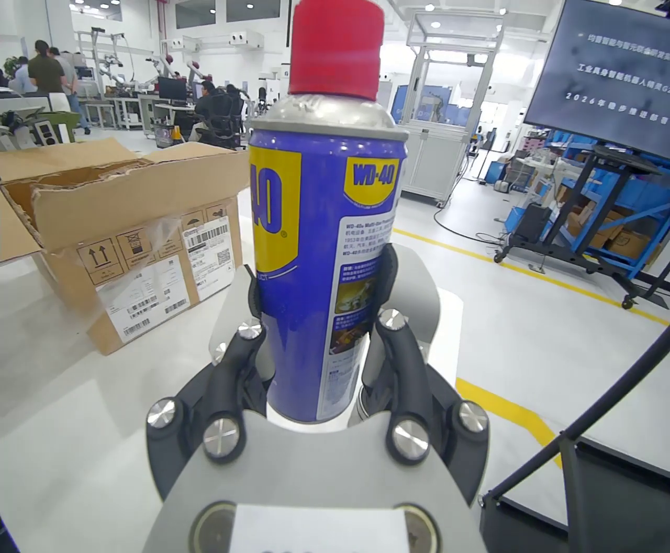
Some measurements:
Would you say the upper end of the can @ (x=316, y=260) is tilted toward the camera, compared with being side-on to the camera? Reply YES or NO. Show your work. Ends: upper (x=316, y=94); lower (x=315, y=422)
Axis, lower to upper (right, down, forward): (0.04, -0.89, -0.46)
Result: YES
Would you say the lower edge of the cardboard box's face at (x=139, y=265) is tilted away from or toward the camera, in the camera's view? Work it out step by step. Normal (right, down, forward): (0.83, 0.42, -0.35)
Result: away
